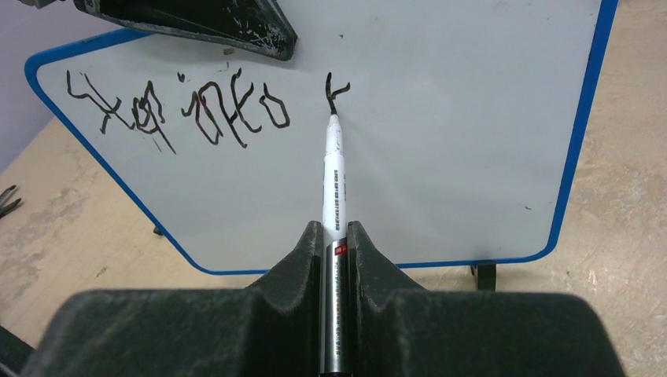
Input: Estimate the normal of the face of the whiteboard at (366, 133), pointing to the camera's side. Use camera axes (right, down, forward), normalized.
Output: [-0.14, 0.65, -0.75]
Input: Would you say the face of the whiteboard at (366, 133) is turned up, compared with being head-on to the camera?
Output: nope
